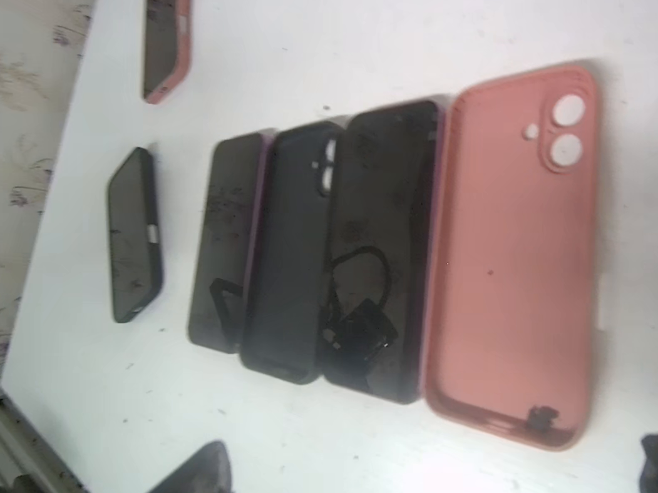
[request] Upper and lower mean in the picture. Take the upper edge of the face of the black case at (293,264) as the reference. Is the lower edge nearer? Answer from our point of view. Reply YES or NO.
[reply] YES
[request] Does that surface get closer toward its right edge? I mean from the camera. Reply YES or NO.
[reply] YES
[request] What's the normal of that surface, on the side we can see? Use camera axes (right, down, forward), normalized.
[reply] x=-0.71, y=-0.15, z=-0.69
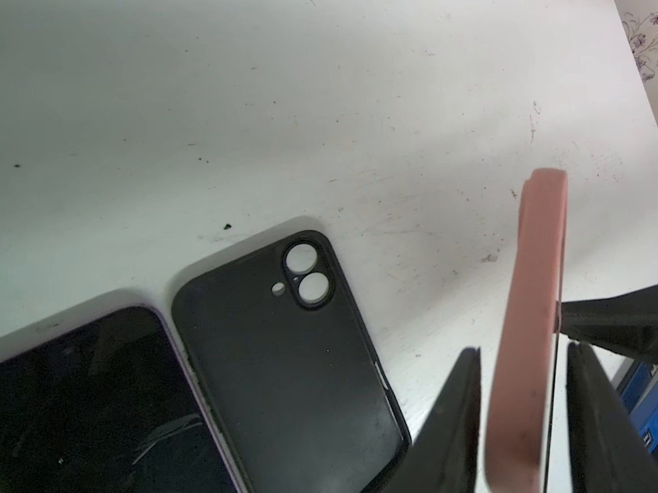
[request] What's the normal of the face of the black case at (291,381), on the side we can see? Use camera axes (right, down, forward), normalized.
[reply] x=0.32, y=-0.09, z=-0.94
